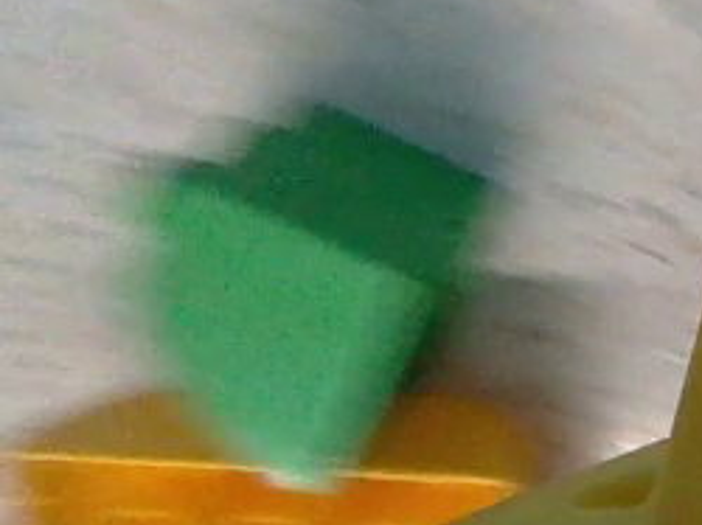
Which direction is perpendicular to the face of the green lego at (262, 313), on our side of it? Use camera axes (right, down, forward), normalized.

[-0.41, 0.36, -0.84]

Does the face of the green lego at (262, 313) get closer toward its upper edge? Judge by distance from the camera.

yes

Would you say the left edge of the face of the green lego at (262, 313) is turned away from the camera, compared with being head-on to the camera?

yes

